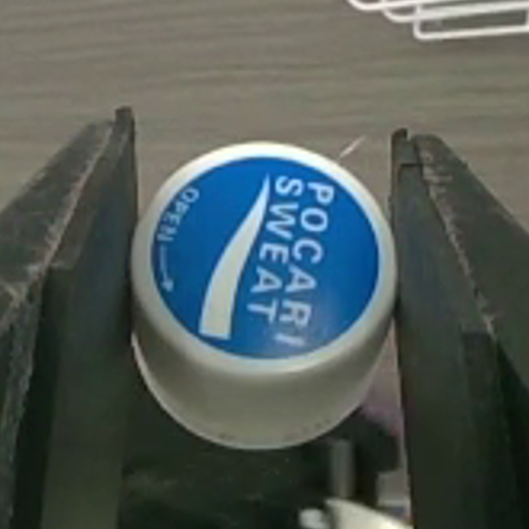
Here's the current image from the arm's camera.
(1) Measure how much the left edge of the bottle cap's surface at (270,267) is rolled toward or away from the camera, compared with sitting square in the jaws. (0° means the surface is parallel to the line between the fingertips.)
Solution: 8° toward
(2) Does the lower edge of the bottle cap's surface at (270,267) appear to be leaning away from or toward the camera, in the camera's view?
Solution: toward
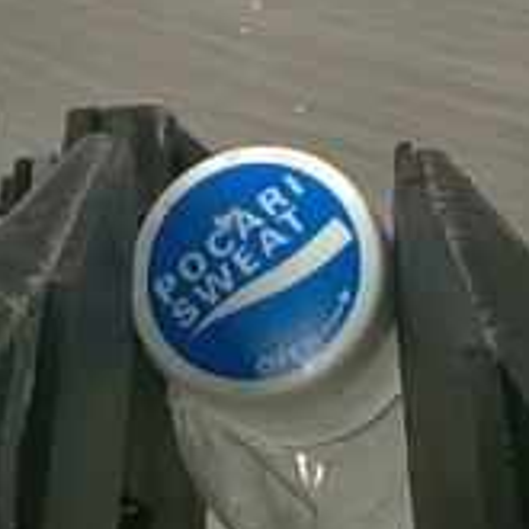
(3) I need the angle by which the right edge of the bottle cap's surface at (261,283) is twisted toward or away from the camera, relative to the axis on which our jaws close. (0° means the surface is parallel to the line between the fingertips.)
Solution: 11° toward
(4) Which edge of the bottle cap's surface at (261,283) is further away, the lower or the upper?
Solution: upper
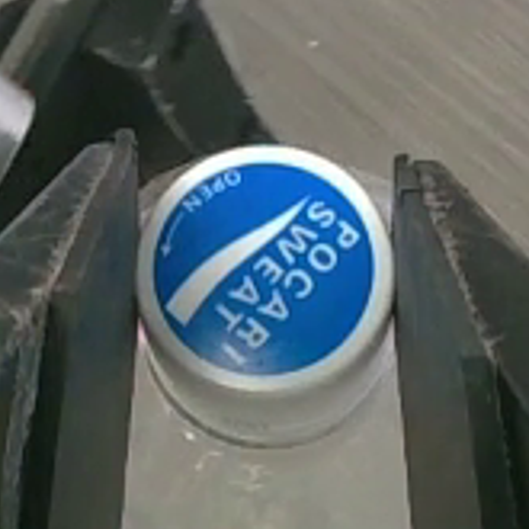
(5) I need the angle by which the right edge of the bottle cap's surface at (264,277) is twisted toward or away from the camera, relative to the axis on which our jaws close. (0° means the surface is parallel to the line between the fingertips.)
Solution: 1° toward
